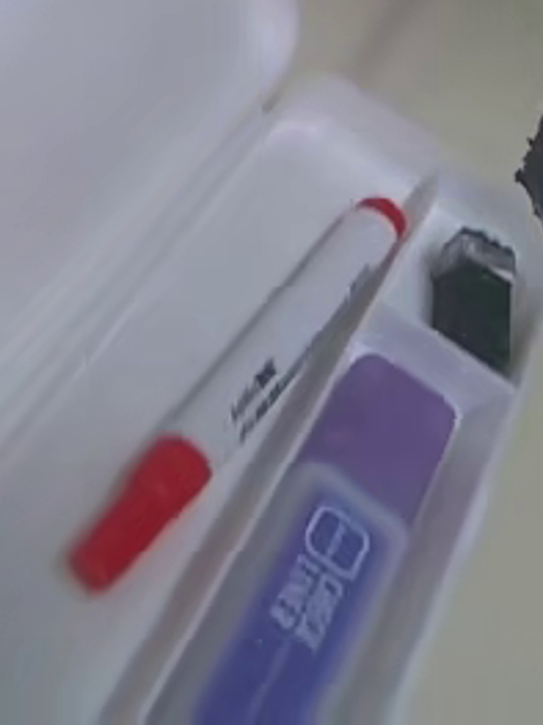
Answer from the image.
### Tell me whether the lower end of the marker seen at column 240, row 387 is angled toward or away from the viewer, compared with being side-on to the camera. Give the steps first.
Ends: lower column 84, row 586; upper column 387, row 198
Axis, upper to lower (right, down, forward): (-0.47, 0.60, -0.64)
Result: Toward.

